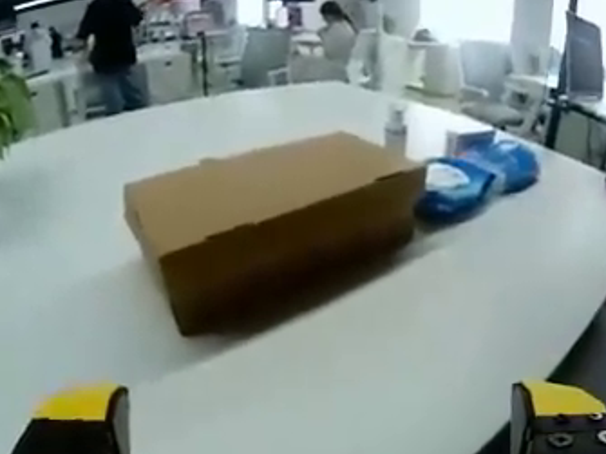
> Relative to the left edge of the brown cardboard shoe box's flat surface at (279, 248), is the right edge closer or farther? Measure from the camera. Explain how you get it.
Normal (right, down, forward): (0.55, 0.45, -0.71)
Result: Farther.
